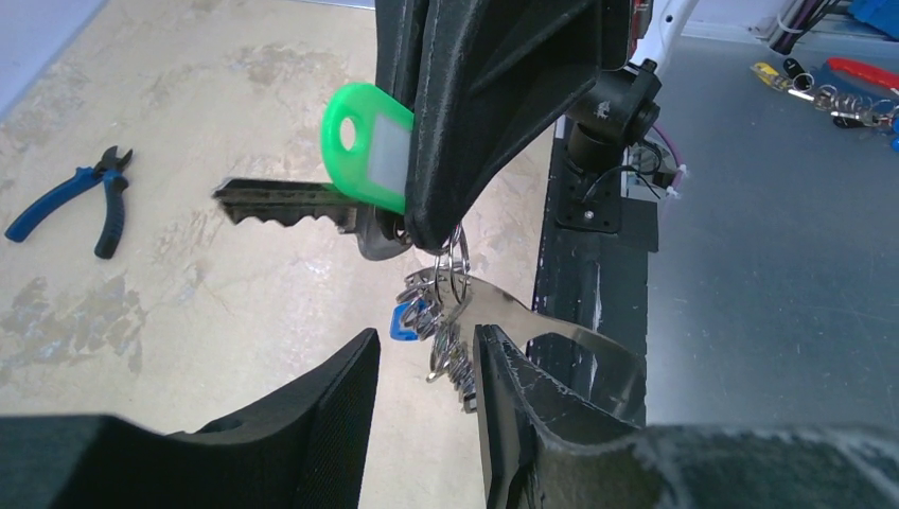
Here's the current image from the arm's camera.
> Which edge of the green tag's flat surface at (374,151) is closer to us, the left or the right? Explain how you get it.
Normal (right, down, forward): x=0.88, y=0.12, z=-0.46
Result: The left edge.
